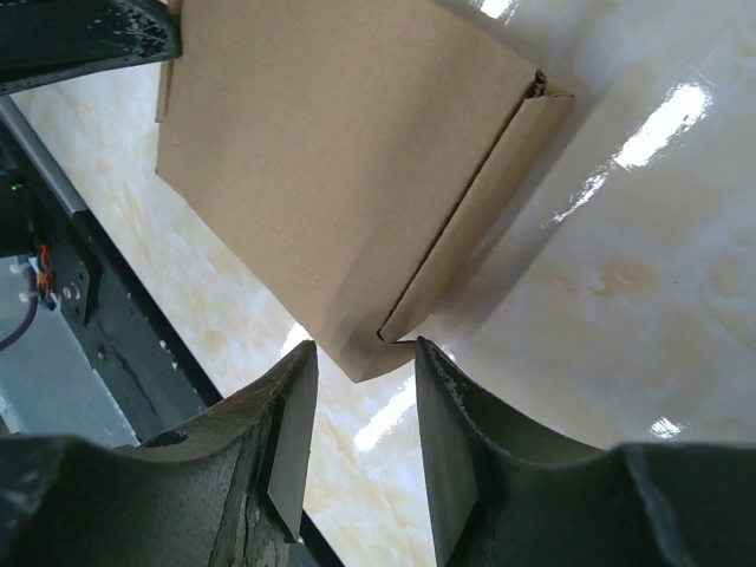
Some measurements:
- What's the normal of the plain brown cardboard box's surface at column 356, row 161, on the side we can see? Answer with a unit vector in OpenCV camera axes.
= x=-0.60, y=0.24, z=-0.77
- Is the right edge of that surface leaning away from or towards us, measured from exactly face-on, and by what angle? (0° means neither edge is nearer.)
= 39° towards.
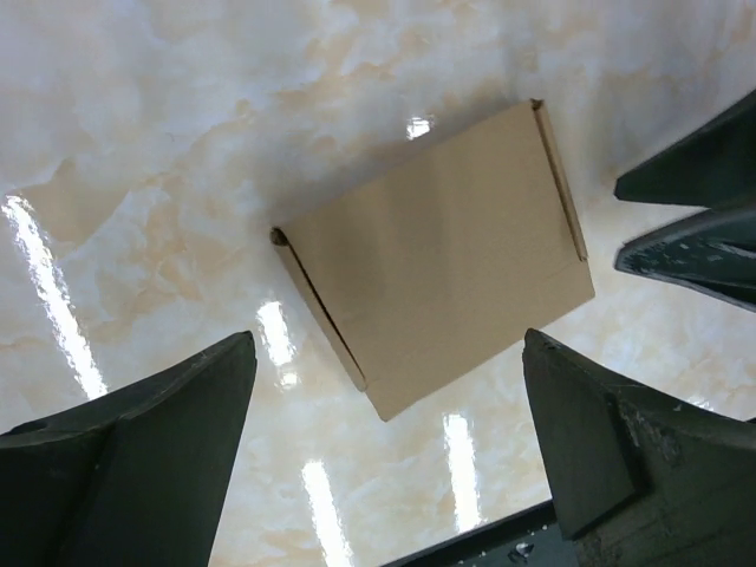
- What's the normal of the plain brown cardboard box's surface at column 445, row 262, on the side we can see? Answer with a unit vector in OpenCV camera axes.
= x=0.28, y=0.25, z=-0.93
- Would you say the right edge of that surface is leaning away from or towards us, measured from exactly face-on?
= Away.
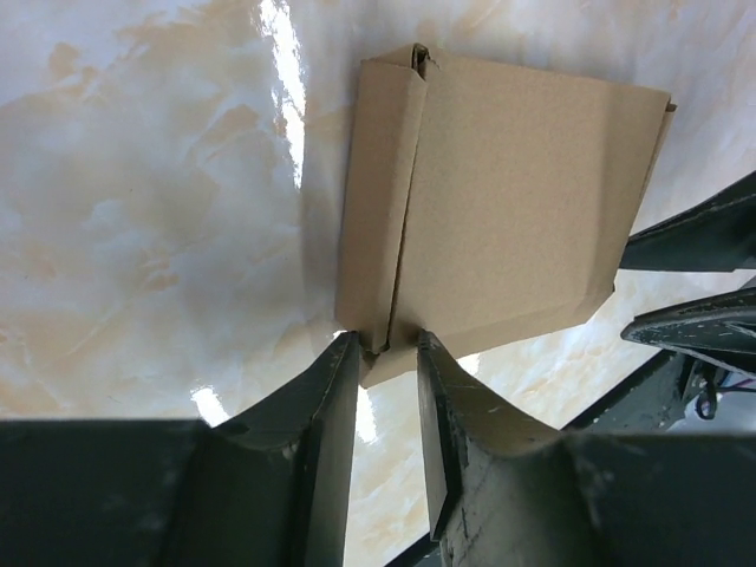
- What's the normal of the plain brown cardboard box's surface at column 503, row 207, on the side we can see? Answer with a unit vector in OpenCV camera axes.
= x=0.52, y=0.41, z=-0.75
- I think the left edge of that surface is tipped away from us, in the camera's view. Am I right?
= No.
